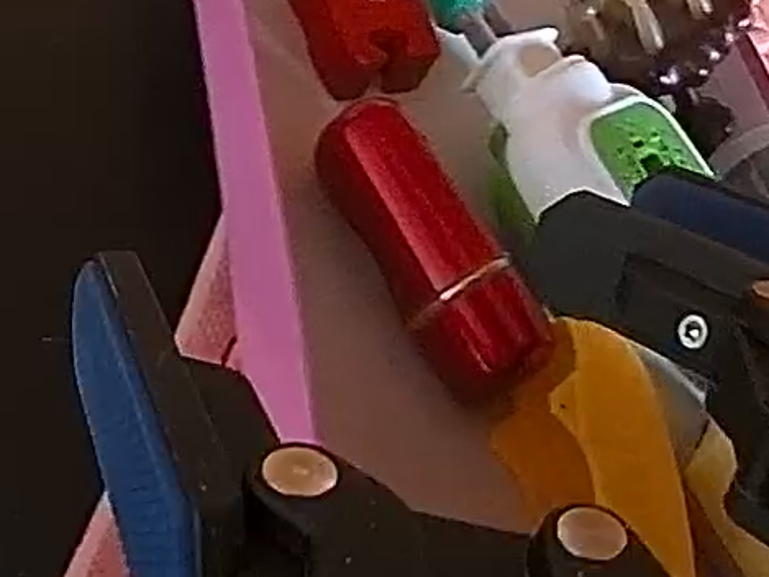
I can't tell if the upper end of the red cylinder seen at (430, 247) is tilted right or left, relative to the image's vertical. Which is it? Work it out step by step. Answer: Ends: upper (339, 113); lower (516, 384)
Result: Left.
